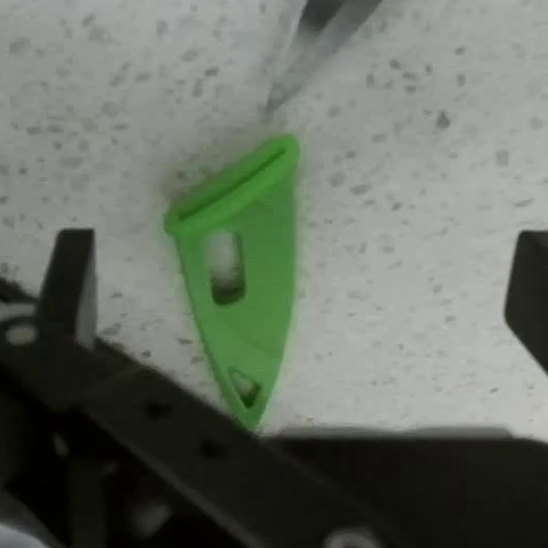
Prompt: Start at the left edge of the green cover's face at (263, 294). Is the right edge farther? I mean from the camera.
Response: yes

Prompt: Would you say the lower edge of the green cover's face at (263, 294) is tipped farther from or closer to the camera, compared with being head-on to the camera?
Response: farther

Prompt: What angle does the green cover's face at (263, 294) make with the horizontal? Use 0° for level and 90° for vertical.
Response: 3 degrees

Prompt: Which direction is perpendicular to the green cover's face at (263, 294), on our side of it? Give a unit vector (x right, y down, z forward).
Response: [0.27, 0.69, -0.67]

